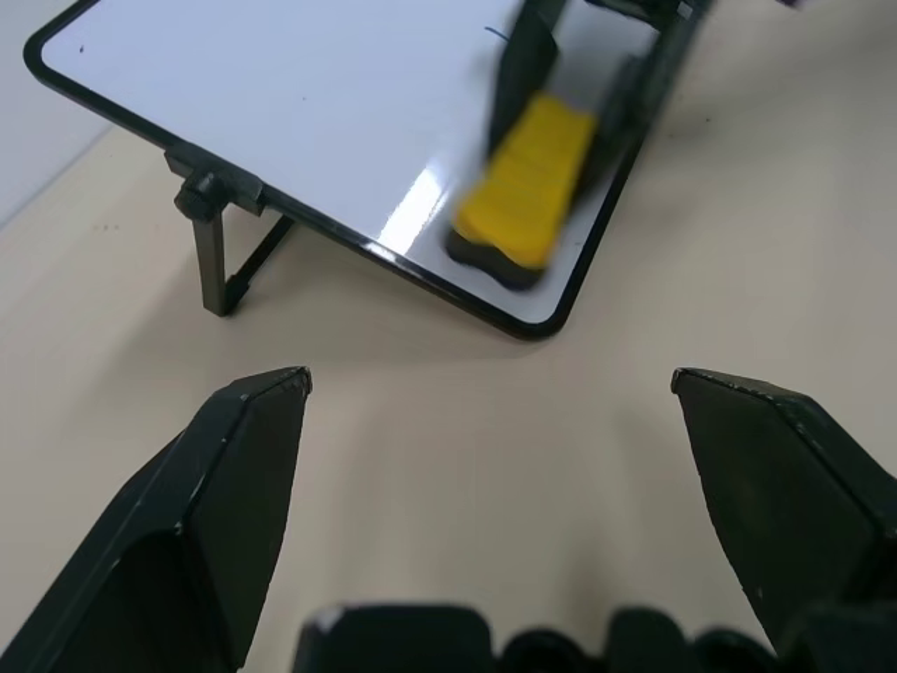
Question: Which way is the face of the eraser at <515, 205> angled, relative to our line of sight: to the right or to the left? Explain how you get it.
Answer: Normal (right, down, forward): x=0.11, y=-0.40, z=-0.91
Result: to the right

